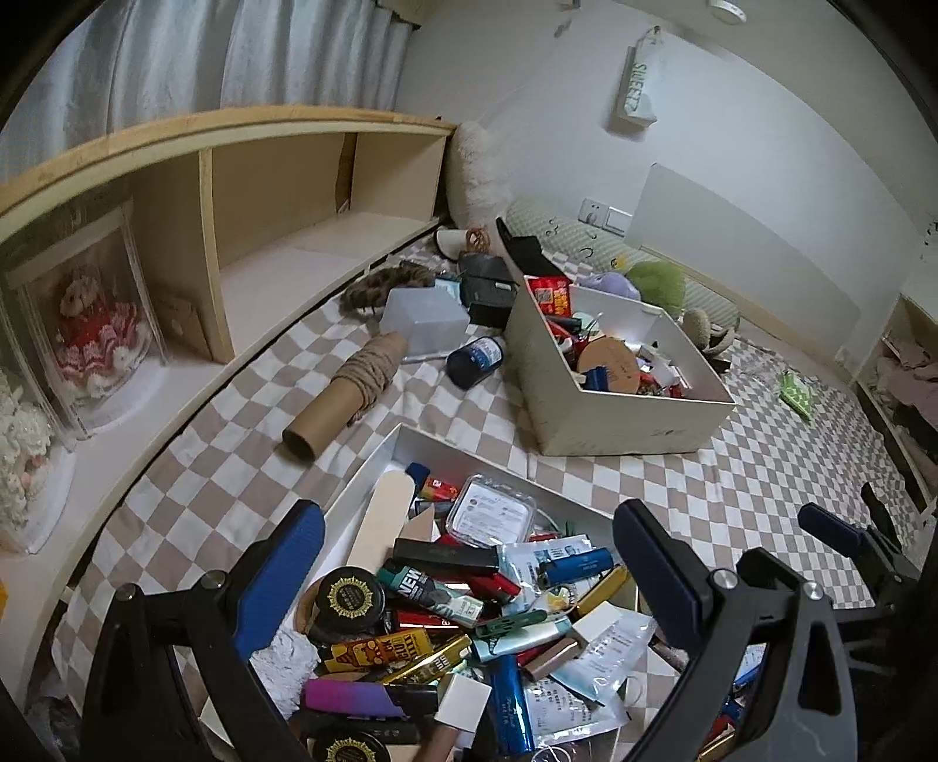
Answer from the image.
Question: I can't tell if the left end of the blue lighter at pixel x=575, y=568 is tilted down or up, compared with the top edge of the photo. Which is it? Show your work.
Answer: Ends: left x=538, y=579; right x=612, y=556
Result: down

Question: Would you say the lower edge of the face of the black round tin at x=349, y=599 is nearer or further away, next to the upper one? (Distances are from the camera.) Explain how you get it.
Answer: Normal (right, down, forward): x=0.25, y=-0.74, z=-0.63
Result: nearer

